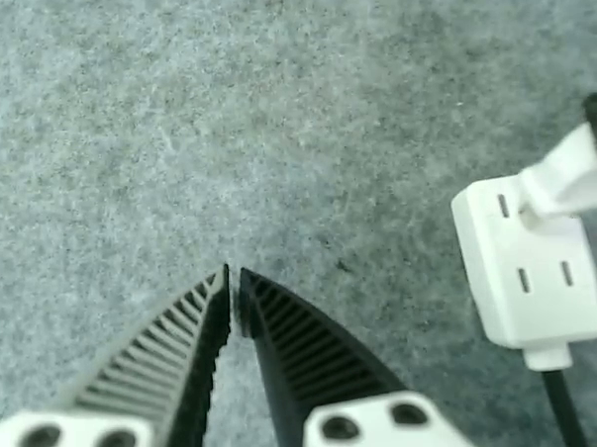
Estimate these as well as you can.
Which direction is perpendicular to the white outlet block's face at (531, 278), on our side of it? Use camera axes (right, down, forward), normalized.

[-0.14, -0.16, -0.98]

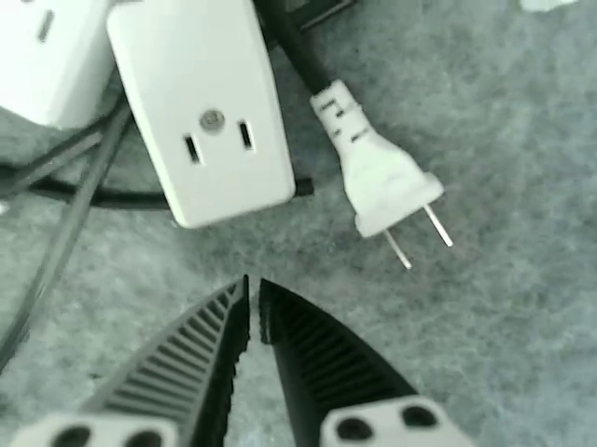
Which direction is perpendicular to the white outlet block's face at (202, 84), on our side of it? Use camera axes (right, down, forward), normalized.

[0.23, 0.42, -0.88]

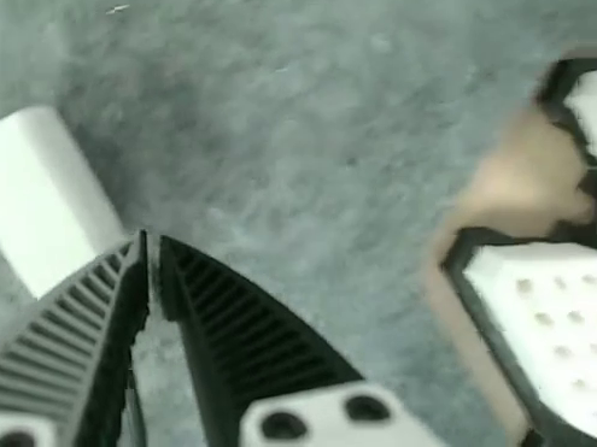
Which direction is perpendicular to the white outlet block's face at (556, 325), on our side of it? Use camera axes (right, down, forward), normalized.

[0.11, 0.13, -0.99]

